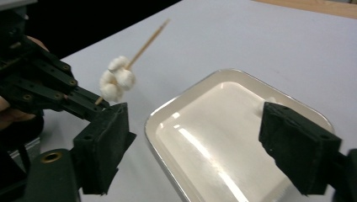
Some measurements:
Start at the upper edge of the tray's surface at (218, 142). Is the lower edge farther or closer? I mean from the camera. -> closer
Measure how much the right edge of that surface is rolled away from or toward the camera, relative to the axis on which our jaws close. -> 14 degrees toward the camera
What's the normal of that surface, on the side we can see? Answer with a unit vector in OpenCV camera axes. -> (-0.24, -0.67, -0.70)
